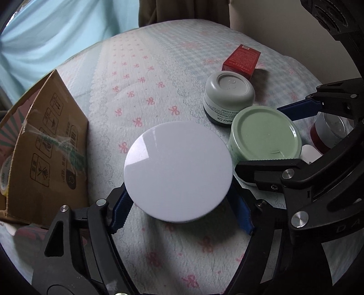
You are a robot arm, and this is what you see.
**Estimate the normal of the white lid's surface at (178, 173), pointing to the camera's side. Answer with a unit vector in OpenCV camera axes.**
(-0.05, -0.47, -0.88)

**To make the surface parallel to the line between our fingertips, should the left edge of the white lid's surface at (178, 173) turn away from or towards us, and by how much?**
turn it 3 degrees towards us

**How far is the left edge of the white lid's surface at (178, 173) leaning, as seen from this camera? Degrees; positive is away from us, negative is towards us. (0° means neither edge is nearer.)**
4

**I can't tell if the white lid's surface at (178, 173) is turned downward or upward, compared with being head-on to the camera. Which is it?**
up

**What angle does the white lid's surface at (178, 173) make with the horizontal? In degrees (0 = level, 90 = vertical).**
2 degrees

